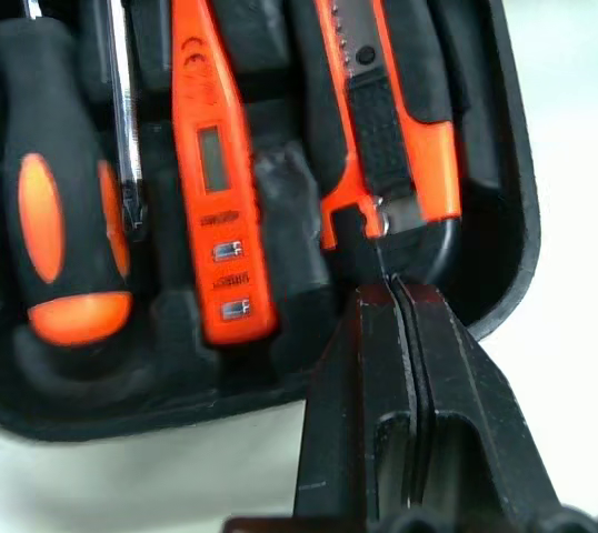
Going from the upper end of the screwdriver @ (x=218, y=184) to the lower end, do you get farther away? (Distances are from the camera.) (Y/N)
N

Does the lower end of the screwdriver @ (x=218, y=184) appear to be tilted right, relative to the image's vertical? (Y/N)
Y

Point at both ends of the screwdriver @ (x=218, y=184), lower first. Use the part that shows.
(x=241, y=342) and (x=191, y=0)

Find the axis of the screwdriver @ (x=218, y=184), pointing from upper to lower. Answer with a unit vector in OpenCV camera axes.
x=0.17, y=0.97, z=-0.16

